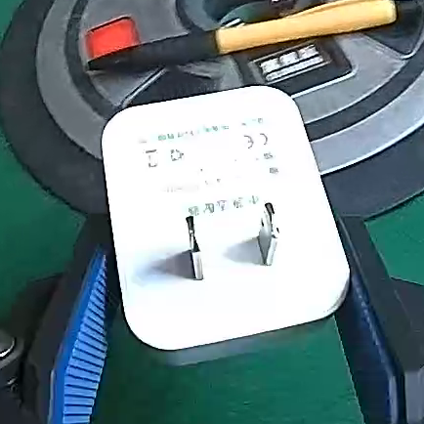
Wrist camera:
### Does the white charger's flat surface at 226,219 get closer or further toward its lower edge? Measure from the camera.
closer

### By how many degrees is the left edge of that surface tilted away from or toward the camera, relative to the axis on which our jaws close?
1° away

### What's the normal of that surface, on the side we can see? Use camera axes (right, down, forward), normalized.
(-0.02, -0.43, -0.90)

